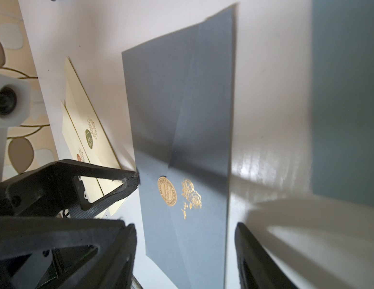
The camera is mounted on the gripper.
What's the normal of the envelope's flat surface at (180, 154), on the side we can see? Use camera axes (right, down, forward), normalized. (-0.64, 0.27, -0.72)
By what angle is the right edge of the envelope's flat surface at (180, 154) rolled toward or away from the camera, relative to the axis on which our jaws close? toward by 41 deg
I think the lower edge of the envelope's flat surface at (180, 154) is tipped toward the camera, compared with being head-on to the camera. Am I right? no
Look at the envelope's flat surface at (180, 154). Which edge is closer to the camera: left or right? right
